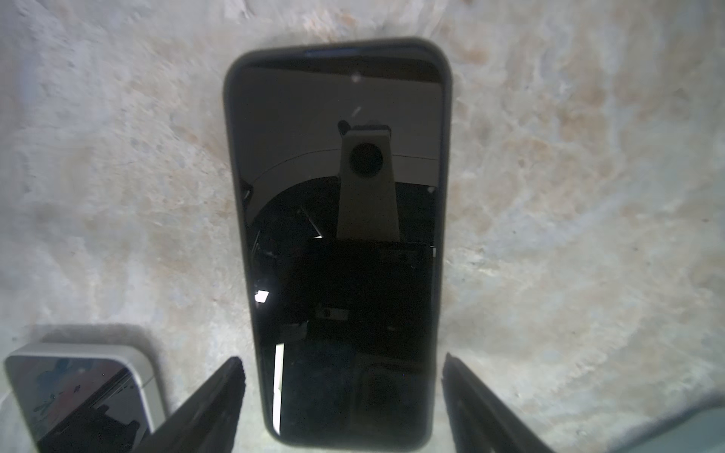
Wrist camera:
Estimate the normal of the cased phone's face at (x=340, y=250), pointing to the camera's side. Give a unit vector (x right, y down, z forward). [-0.01, 0.21, -0.98]
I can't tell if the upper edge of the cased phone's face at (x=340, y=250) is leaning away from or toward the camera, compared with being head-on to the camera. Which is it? toward
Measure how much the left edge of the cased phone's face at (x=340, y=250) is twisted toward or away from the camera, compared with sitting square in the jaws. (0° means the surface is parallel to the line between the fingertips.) away by 5 degrees
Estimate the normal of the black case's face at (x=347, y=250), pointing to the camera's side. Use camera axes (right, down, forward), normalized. [-0.01, 0.21, -0.98]
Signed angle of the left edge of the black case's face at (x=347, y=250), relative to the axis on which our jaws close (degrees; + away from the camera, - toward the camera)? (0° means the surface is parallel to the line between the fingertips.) 5
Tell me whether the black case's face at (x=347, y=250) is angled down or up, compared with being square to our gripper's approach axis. up
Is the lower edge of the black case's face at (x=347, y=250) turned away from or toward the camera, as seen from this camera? away
